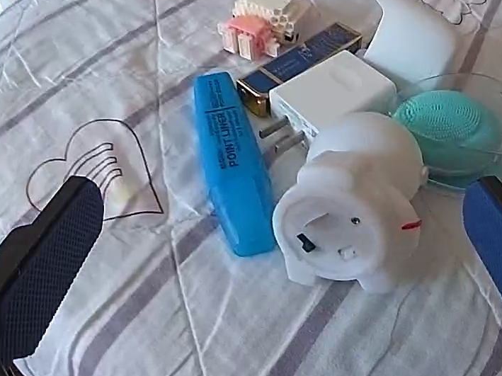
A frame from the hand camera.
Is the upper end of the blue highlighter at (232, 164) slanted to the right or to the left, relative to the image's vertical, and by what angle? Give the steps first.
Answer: Ends: upper (213, 70); lower (253, 257)
Result: To the left by 12°
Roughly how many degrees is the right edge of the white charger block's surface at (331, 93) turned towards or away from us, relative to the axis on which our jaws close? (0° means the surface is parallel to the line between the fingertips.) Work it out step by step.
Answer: Normal (right, down, forward): x=-0.10, y=-0.55, z=-0.83
Line between the fingertips: x=1.00, y=0.01, z=-0.05
Result: Towards us by 4°
